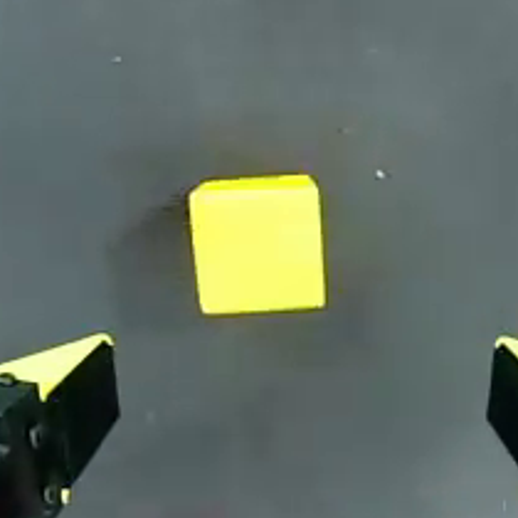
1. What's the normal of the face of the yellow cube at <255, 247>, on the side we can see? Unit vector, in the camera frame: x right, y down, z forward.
x=-0.02, y=0.23, z=-0.97
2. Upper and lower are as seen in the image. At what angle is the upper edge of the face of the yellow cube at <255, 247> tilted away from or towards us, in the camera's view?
12° towards.
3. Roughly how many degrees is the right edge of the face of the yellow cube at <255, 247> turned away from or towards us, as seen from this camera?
1° towards.
